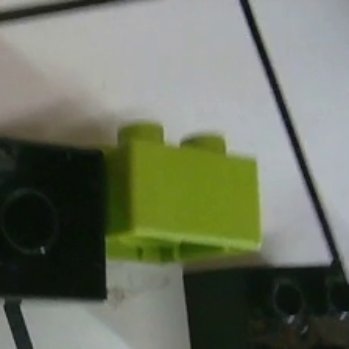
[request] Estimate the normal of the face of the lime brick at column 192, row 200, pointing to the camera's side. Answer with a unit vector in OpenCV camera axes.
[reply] [0.62, -0.23, -0.75]
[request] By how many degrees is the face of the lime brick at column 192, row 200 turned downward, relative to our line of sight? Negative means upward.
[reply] -14
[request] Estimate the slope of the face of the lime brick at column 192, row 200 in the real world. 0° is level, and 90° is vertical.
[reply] 0 degrees
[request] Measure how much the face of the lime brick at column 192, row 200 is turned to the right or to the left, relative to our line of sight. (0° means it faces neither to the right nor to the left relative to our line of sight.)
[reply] To the right by 41 degrees
